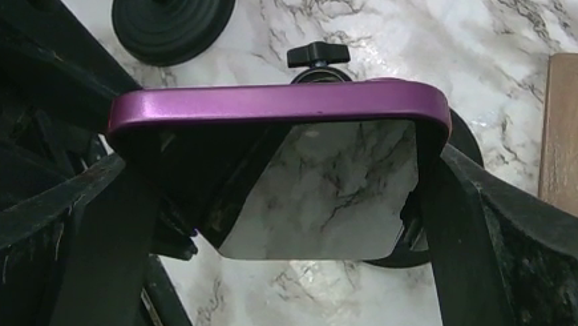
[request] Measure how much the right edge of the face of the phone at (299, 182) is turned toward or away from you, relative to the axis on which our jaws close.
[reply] away by 2 deg
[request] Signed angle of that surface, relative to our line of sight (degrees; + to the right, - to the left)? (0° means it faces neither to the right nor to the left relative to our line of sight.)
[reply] 3
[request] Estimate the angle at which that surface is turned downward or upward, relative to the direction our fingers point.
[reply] down by 3 deg
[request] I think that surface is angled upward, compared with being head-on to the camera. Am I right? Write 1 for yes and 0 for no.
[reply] 0
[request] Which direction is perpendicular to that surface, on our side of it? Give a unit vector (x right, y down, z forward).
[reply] x=0.01, y=0.89, z=-0.46
